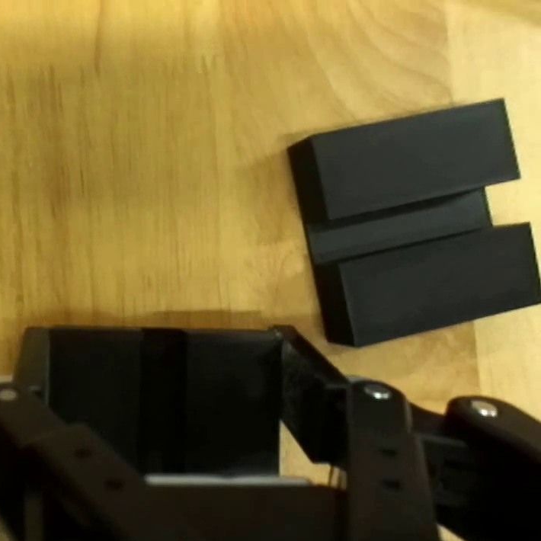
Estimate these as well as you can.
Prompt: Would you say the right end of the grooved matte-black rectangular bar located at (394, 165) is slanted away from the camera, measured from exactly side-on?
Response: yes

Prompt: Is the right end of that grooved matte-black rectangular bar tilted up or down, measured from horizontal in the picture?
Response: up

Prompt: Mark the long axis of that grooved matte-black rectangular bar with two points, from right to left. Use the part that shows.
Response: (514, 139) and (295, 187)

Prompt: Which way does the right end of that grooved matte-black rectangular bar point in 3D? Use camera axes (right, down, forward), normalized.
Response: x=0.87, y=-0.22, z=0.44

